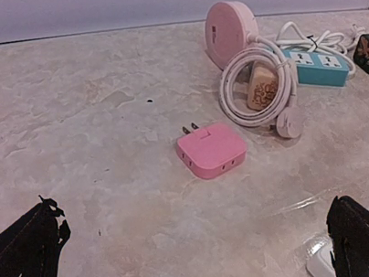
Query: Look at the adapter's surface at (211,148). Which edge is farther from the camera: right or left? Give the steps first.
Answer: Normal (right, down, forward): [0.07, -0.71, -0.70]
Result: right
